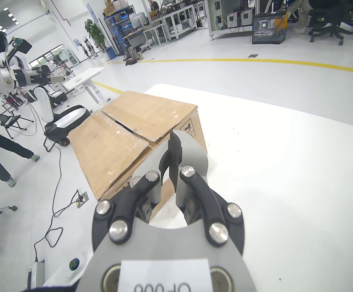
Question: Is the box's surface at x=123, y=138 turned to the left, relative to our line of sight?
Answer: Yes

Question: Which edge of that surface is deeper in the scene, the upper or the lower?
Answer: Upper

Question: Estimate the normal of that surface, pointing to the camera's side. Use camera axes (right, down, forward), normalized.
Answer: x=-0.29, y=-0.60, z=-0.75

